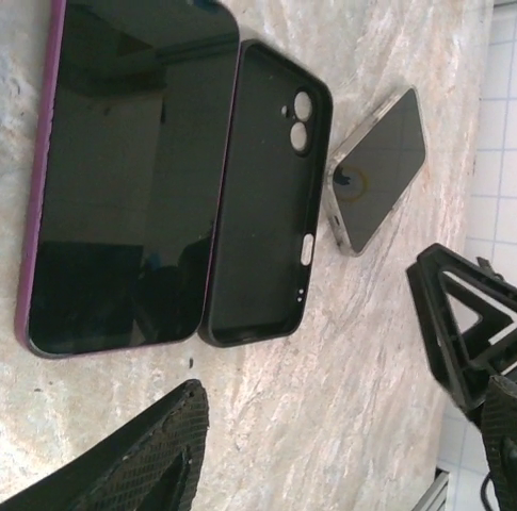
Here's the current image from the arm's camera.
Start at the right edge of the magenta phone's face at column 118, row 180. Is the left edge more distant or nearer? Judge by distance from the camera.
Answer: nearer
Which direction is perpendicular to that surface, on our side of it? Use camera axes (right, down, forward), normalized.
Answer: x=0.71, y=0.13, z=-0.69
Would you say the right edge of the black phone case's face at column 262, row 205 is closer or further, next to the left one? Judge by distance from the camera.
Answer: further
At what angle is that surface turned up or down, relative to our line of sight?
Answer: 4° down
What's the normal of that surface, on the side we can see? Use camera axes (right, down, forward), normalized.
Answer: x=0.74, y=0.11, z=-0.66
